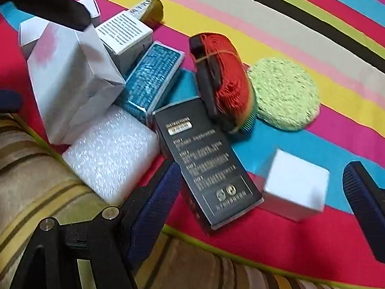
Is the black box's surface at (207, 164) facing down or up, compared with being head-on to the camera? up
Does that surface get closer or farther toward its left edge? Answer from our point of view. closer
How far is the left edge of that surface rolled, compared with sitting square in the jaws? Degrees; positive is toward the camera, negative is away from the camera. 19
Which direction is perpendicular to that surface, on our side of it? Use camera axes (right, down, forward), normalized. [0.09, -0.39, -0.92]
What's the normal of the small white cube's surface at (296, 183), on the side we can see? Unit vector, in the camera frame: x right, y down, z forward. [0.11, -0.36, -0.93]
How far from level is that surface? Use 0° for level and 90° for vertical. 3°
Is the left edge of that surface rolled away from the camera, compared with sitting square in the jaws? no
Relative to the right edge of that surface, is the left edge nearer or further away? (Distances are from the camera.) nearer
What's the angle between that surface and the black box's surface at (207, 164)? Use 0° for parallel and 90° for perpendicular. 2°
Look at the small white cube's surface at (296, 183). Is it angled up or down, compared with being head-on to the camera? up
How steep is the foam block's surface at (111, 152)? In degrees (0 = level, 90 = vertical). 1°
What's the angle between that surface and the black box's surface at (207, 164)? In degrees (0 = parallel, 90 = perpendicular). 2°
